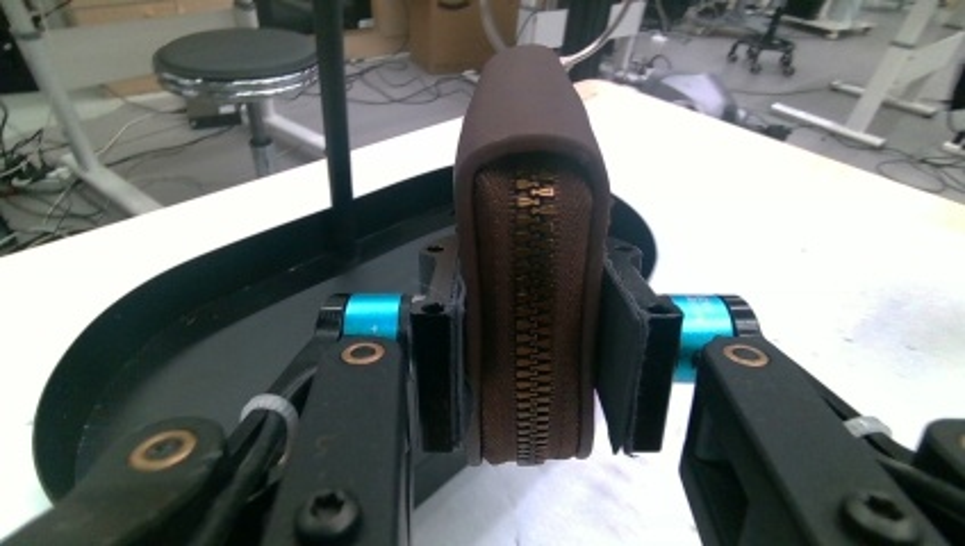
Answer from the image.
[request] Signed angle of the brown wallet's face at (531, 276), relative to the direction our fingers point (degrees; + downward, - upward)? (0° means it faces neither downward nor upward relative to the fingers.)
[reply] 3
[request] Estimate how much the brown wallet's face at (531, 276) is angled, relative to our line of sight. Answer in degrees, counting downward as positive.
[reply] 21
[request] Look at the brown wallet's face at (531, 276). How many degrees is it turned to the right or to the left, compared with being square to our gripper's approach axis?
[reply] 3 degrees left
